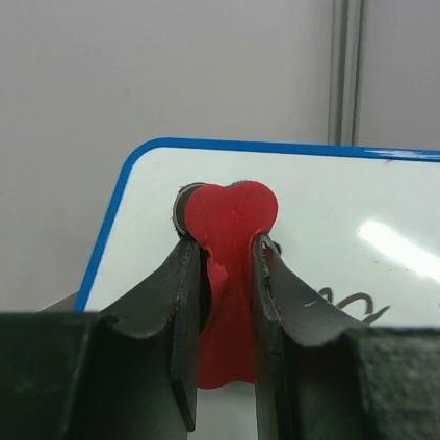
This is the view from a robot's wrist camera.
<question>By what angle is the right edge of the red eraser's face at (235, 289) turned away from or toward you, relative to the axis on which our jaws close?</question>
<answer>6° away</answer>
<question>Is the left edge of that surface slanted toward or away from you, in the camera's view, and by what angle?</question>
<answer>7° toward</answer>
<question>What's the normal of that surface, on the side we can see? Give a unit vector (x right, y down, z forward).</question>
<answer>[0.08, -0.11, -0.99]</answer>
